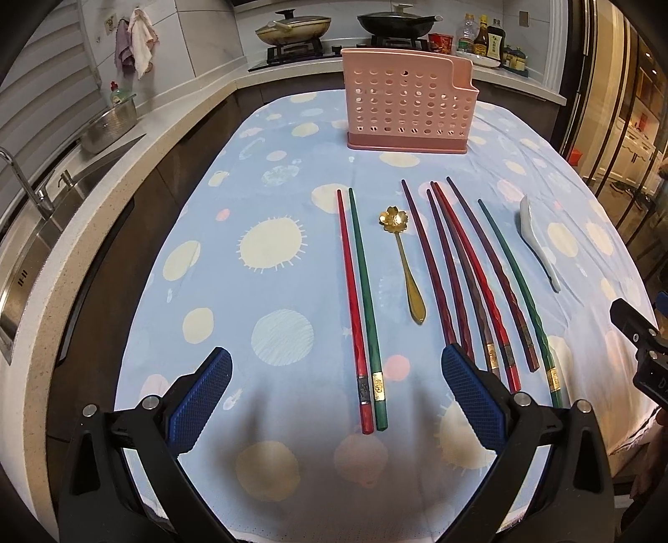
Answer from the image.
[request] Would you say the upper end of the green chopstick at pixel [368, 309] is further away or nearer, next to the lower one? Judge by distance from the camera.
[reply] further away
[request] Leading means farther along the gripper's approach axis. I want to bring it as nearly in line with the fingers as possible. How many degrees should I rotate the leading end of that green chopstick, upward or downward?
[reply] turn it 40° down
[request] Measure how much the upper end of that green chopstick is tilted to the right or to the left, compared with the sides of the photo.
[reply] 8° left
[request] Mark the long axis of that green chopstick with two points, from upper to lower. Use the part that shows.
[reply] [349, 188] and [382, 430]
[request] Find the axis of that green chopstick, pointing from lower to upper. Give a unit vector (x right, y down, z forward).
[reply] x=-0.06, y=-0.82, z=0.57
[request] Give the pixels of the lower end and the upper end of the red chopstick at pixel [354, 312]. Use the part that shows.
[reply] [368, 434] and [338, 190]
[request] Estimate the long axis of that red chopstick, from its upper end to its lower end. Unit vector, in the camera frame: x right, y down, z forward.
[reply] x=0.07, y=0.81, z=-0.58
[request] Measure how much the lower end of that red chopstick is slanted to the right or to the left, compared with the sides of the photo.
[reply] 7° right
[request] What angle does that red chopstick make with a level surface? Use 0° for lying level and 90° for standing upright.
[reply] 0°
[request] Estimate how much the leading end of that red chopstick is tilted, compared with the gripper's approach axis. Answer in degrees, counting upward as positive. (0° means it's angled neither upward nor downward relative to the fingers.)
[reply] 39
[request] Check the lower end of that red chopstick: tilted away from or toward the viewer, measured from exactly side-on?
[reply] toward
